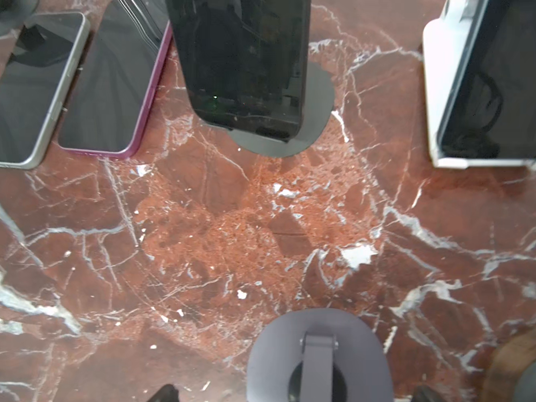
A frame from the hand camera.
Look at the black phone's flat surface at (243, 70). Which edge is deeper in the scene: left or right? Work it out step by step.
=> Normal (right, down, forward): (-0.36, 0.67, -0.65)
Result: left
